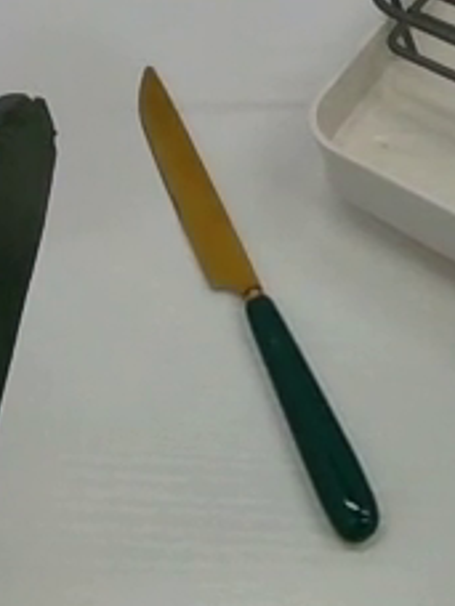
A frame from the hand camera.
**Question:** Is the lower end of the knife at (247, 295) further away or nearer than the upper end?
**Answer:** nearer

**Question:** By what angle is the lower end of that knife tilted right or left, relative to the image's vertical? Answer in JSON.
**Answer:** {"direction": "right", "degrees": 27}

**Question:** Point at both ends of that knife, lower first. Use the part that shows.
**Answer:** (371, 535) and (134, 75)

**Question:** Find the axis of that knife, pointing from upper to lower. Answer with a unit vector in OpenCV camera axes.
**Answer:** (0.40, 0.77, -0.50)

